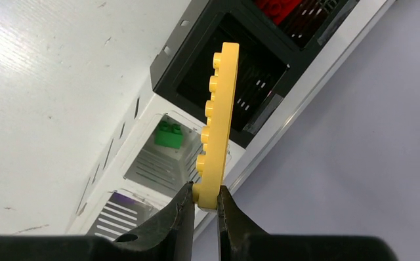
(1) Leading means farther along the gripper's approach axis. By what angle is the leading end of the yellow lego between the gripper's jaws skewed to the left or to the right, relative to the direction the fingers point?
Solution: 9° right
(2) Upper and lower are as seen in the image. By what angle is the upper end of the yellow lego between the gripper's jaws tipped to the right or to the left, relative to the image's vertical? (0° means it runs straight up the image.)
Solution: 8° right
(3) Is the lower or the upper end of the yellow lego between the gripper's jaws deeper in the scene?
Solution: Upper
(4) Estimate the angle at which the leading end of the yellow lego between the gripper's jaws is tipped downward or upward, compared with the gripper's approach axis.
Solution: 27° up
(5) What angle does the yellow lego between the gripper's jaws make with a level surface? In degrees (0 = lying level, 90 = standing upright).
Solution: 36°
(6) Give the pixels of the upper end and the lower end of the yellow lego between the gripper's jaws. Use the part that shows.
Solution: (230, 42) and (205, 208)
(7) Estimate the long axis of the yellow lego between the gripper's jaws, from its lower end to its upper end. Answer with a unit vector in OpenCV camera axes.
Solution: x=0.15, y=-0.94, z=0.31
